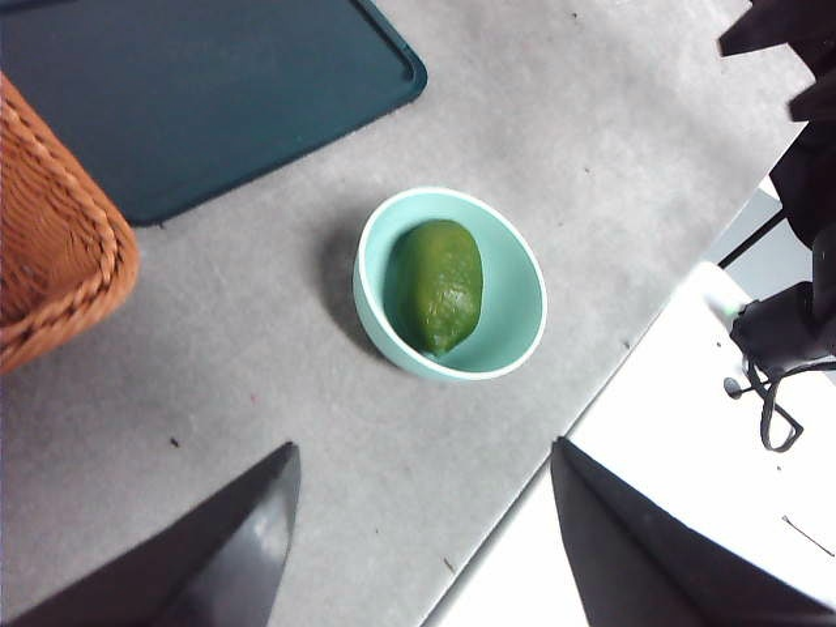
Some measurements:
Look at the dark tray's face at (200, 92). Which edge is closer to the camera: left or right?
The left edge.

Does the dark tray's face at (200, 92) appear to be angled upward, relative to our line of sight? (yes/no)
Yes.

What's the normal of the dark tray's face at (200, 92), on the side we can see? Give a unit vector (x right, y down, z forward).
[0.41, -0.38, -0.83]

